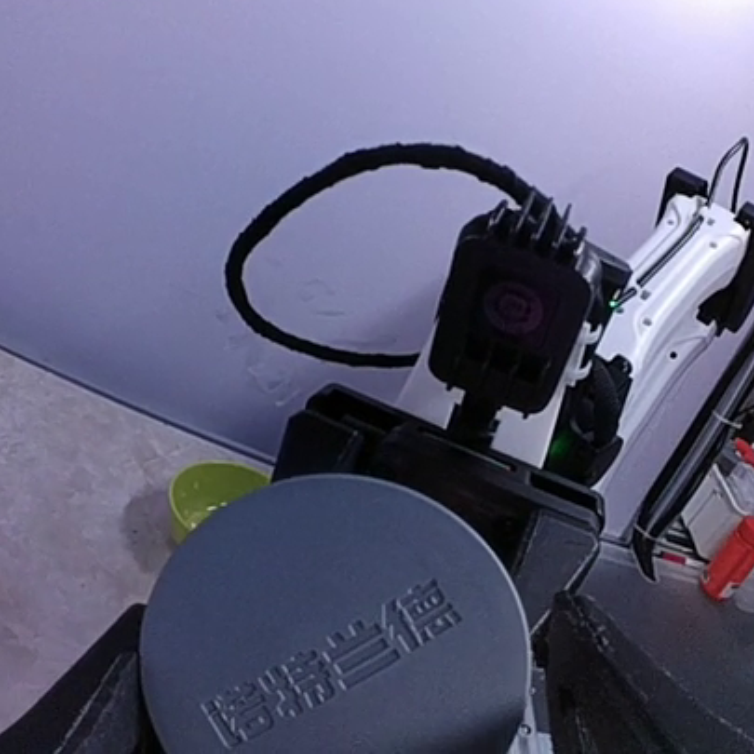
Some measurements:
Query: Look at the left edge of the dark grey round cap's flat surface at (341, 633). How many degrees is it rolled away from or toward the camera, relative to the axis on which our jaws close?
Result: Away from the camera by 4 degrees.
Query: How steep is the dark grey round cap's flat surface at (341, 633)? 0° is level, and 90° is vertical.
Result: 49 degrees.
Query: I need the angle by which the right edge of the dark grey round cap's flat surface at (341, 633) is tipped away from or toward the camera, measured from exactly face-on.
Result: Toward the camera by 6 degrees.
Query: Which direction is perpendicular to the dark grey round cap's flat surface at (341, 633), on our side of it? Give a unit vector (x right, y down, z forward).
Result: (-0.05, -0.34, -0.94)
